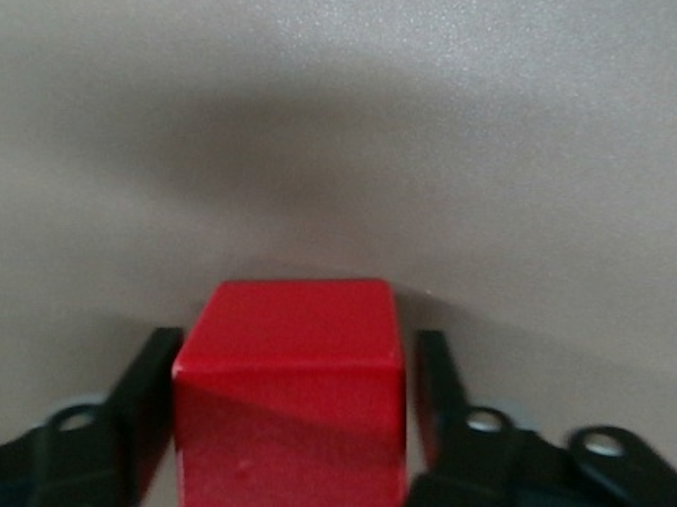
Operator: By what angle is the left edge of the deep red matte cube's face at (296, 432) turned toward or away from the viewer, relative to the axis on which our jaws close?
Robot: toward the viewer by 1°
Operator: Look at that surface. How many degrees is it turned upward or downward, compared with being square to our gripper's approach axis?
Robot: 0°
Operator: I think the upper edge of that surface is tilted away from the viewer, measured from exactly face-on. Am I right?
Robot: no
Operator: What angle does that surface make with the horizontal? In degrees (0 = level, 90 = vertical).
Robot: 2°
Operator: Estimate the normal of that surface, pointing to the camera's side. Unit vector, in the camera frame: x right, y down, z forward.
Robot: [0.02, 0.29, -0.96]
